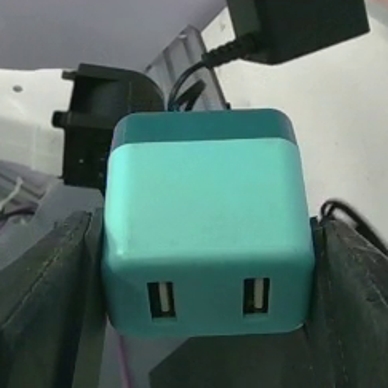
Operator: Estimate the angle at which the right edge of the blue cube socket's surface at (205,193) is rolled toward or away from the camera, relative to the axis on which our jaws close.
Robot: Toward by 3 degrees
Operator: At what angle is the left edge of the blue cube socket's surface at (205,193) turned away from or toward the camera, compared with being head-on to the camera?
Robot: Away by 5 degrees
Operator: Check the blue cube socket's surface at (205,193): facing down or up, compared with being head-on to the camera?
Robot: Up
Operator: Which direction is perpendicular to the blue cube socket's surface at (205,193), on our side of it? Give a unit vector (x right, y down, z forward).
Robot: (-0.07, -0.73, -0.68)
